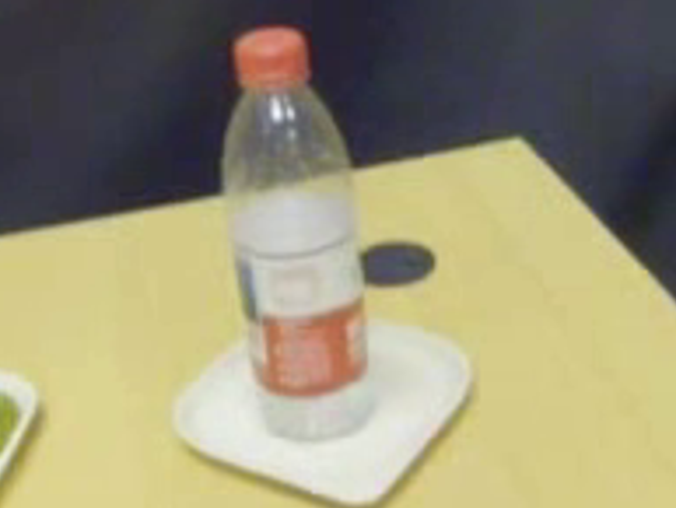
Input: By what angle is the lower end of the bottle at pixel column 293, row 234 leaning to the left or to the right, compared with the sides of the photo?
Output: To the right by 8°.
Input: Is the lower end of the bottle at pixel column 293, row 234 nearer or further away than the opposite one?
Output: Further away.
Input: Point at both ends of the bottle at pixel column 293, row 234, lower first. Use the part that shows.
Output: column 321, row 440 and column 263, row 29
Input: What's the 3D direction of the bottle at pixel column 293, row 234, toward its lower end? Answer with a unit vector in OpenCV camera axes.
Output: [0.10, 0.92, 0.38]
